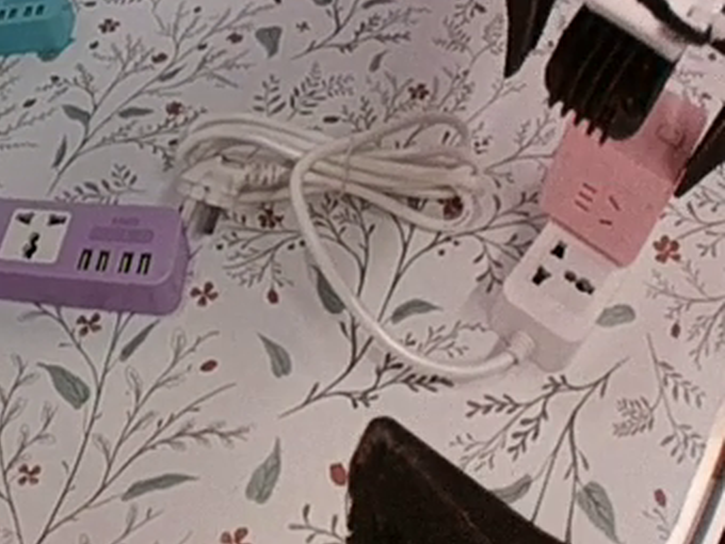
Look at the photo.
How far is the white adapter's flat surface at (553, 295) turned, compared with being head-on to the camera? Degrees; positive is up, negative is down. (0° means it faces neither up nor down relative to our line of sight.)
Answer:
32
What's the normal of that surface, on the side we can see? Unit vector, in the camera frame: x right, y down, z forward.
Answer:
x=0.06, y=-0.54, z=-0.84
